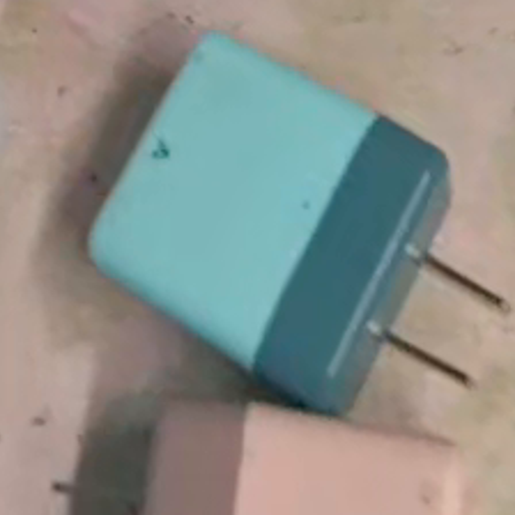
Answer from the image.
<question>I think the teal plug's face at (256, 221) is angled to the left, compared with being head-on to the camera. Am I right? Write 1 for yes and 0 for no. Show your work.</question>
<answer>Normal (right, down, forward): (-0.14, -0.17, -0.98)
Result: 1</answer>
